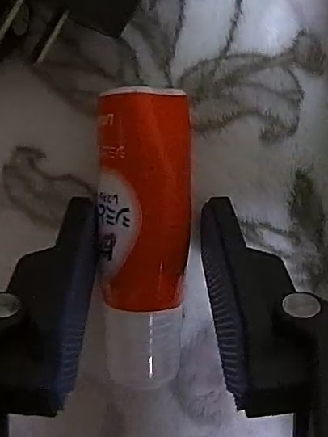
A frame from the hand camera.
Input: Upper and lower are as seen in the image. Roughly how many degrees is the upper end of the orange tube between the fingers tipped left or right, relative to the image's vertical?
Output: 1° right
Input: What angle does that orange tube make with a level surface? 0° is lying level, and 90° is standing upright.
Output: 9°
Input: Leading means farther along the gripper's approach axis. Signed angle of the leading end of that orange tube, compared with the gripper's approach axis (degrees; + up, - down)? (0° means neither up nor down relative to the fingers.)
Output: 74
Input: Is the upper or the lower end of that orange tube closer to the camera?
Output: upper
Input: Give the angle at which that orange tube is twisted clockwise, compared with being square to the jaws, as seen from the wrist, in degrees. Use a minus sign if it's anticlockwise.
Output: 1
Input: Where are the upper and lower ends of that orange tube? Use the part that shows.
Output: column 146, row 88 and column 140, row 387
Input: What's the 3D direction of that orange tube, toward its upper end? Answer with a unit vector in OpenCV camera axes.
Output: [0.02, -0.97, -0.25]
